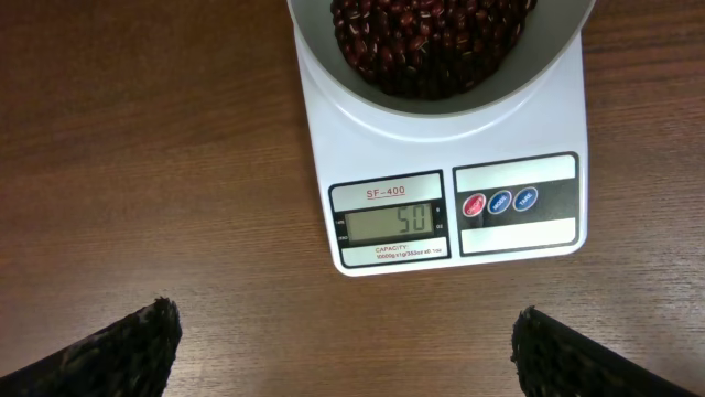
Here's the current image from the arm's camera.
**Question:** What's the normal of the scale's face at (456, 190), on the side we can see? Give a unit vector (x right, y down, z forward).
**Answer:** x=-0.11, y=0.25, z=-0.96

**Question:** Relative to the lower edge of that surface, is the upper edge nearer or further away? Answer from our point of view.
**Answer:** Nearer.

